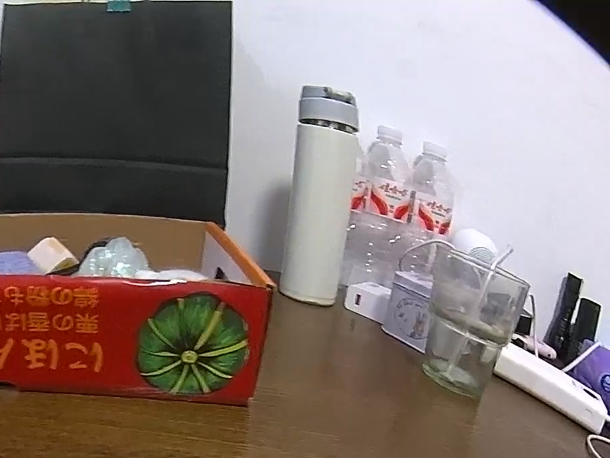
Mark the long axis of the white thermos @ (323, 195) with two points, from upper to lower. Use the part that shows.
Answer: (330, 87) and (307, 304)
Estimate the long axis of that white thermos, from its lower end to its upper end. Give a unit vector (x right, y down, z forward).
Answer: (0.17, -0.98, -0.08)
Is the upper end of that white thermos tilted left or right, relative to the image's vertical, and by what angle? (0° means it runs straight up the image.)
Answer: right by 6°
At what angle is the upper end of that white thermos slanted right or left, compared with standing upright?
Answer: left by 1°
